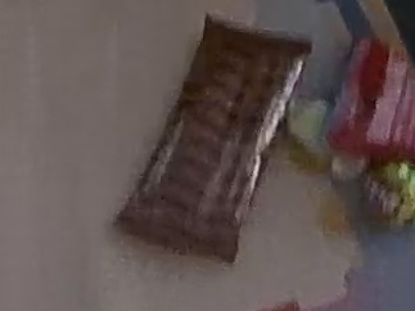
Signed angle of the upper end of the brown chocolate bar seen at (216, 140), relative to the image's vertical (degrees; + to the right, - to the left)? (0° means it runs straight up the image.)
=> 20
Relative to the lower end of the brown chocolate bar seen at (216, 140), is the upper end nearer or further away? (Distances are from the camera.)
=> Further away.
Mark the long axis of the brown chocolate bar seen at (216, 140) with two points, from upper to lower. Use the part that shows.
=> (257, 23) and (172, 255)
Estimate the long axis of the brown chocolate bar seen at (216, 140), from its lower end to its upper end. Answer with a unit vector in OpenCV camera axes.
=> [0.31, -0.91, 0.28]
